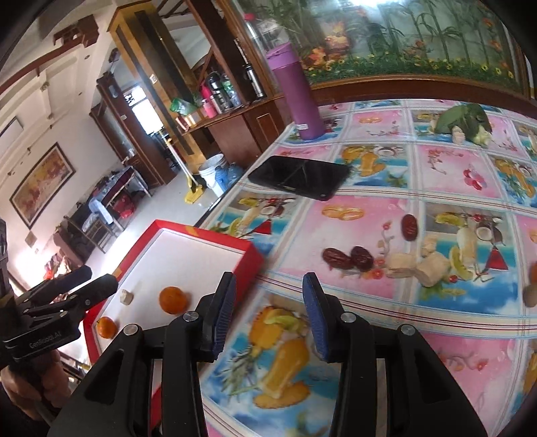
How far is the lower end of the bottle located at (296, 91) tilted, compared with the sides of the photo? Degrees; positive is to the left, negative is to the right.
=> -23
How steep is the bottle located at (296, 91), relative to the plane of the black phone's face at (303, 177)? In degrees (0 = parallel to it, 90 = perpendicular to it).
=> 87°
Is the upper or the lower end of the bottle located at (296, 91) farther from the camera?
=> lower
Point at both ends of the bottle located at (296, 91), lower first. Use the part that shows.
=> (314, 138) and (275, 46)
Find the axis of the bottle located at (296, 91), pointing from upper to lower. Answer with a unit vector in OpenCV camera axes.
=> (0.39, 0.68, 0.61)
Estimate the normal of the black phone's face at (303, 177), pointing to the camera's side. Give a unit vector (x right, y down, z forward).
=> (-0.36, -0.67, -0.65)
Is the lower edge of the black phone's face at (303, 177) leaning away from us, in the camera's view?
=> no
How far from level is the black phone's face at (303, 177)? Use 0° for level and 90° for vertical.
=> 3°
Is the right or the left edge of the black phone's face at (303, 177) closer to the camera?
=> right
